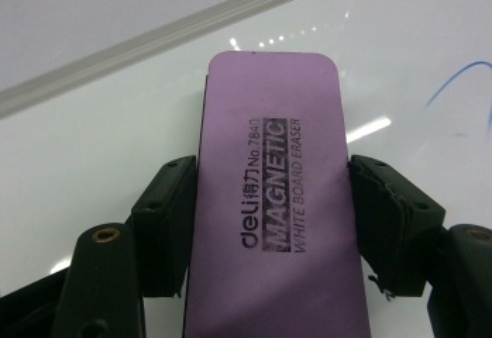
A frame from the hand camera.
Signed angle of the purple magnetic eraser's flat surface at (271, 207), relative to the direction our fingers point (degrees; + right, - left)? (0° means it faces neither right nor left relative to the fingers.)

1

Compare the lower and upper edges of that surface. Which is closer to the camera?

Lower

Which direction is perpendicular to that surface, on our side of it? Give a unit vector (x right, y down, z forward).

x=0.02, y=-0.39, z=-0.92

